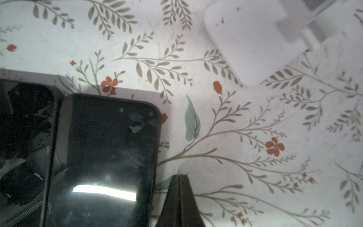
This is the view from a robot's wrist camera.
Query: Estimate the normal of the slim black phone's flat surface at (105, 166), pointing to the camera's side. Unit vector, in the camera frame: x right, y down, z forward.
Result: [0.03, 0.01, -1.00]
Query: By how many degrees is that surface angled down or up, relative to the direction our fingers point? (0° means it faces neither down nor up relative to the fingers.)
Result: Up by 27°
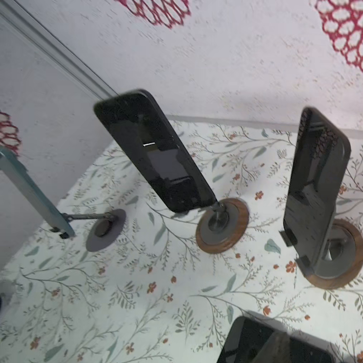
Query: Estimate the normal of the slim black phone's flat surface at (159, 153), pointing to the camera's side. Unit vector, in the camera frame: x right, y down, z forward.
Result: [-0.46, 0.51, -0.73]
